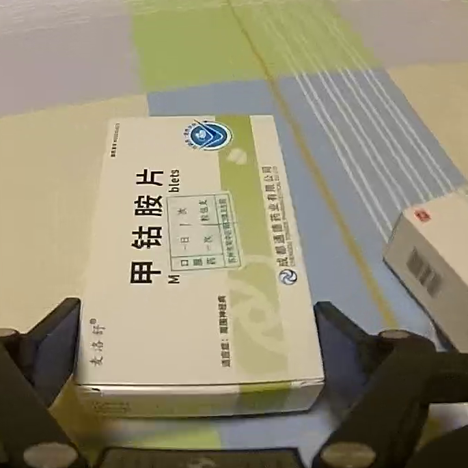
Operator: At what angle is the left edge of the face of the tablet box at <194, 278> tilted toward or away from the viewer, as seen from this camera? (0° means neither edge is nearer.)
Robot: 0 degrees.
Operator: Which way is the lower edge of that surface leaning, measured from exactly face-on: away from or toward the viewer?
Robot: Toward.
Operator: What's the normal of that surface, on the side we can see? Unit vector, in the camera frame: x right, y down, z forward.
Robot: x=0.06, y=-0.62, z=-0.78
